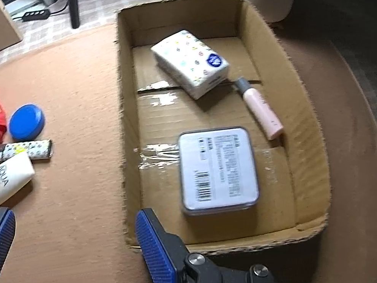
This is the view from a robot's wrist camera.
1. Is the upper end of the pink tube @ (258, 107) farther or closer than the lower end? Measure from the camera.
farther
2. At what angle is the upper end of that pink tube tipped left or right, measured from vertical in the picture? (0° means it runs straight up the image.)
32 degrees left
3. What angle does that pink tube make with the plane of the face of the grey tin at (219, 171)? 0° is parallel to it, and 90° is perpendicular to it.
3 degrees
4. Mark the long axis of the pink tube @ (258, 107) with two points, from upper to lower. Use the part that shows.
(238, 77) and (276, 138)
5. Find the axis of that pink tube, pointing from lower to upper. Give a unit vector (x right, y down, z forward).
[-0.37, -0.83, 0.42]
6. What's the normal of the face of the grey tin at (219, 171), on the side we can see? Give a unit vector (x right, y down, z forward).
[0.04, -0.41, -0.91]
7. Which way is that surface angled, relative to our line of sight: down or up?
up
